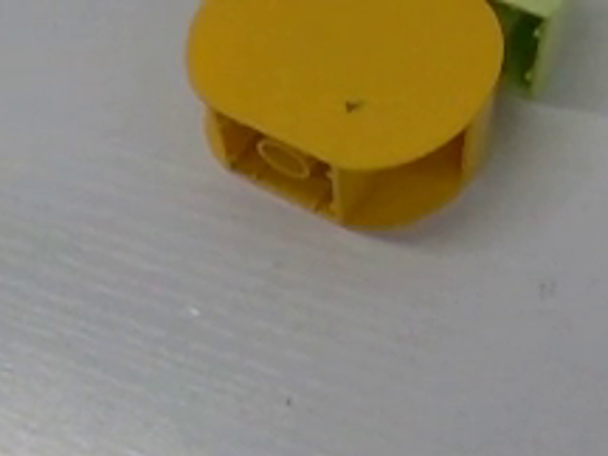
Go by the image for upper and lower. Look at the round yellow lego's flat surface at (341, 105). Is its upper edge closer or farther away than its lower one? farther away
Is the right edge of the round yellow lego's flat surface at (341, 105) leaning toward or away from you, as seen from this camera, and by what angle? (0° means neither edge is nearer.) toward by 6°
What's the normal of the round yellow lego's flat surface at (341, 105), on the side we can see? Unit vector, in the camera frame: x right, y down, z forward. (-0.10, -0.39, -0.92)
